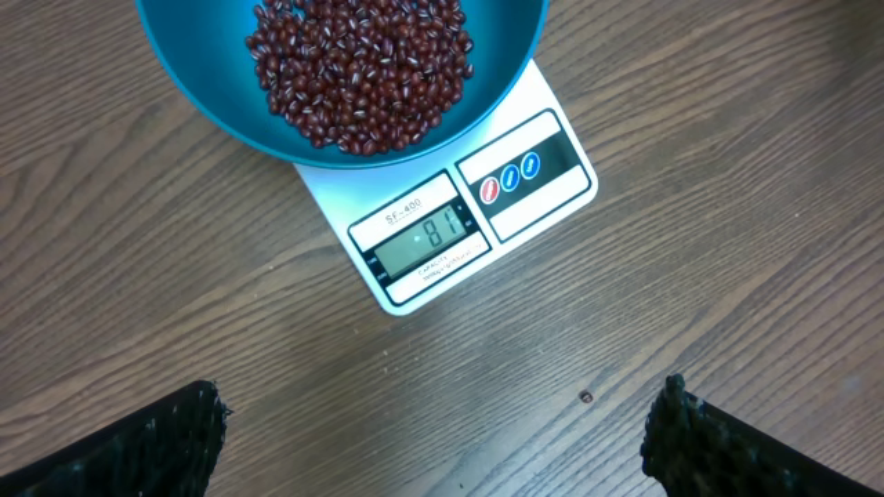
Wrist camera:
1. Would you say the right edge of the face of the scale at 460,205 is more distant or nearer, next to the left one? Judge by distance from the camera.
more distant
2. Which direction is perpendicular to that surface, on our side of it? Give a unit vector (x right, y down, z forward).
x=0.13, y=0.09, z=-0.99
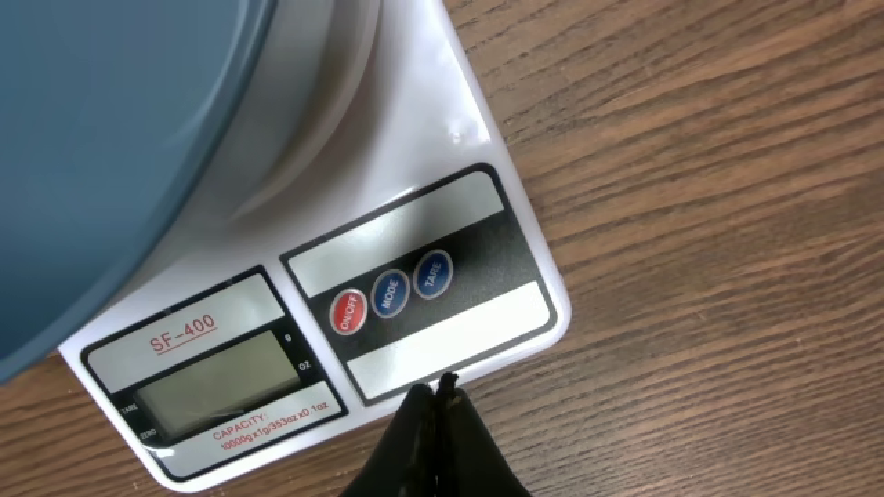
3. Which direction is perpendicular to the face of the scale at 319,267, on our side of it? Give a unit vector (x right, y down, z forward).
x=0.00, y=0.23, z=-0.97
